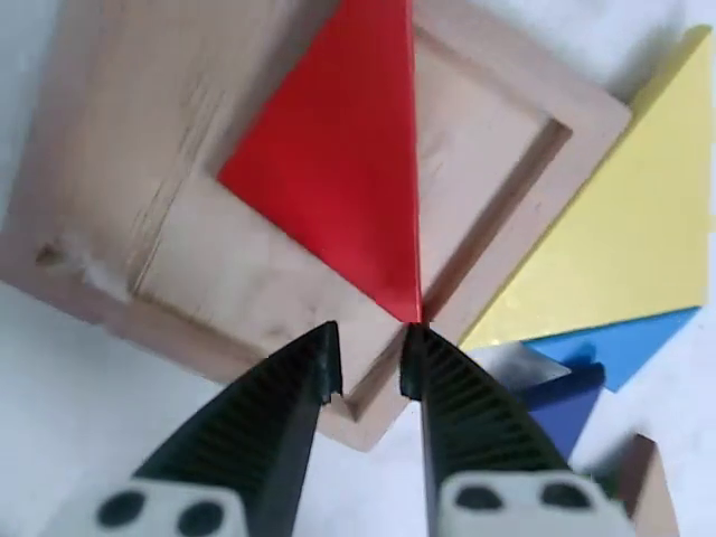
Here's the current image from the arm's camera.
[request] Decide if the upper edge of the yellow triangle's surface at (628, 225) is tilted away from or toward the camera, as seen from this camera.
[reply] toward
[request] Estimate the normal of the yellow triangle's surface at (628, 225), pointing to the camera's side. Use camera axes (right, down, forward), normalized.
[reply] (-0.06, 0.39, -0.92)
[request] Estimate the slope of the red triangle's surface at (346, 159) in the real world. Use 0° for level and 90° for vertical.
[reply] 4°
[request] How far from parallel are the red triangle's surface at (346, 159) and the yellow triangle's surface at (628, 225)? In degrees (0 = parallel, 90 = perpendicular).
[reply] 6°
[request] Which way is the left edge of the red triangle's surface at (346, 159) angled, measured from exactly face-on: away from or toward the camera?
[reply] away
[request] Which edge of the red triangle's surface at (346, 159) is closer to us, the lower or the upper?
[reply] upper
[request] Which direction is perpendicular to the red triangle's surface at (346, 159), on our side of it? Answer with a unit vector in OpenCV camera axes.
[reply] (-0.15, 0.45, -0.88)
